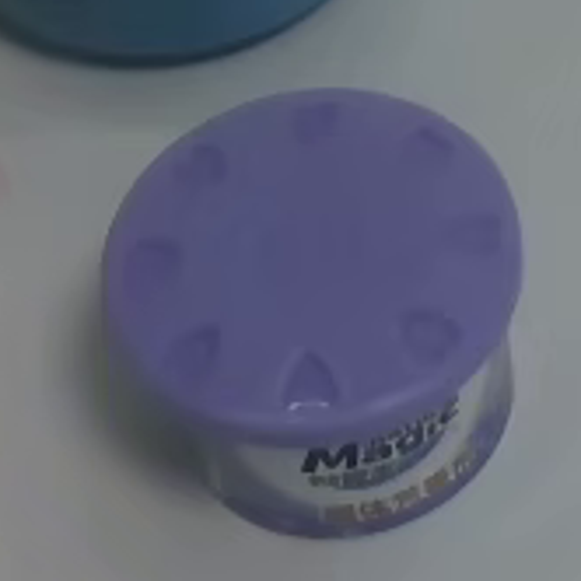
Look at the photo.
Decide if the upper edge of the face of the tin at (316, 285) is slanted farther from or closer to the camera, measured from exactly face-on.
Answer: Farther
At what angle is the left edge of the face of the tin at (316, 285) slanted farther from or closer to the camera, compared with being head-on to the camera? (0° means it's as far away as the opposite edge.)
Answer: 7° farther
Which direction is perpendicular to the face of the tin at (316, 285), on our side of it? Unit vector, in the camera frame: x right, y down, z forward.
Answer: (-0.11, -0.53, -0.84)
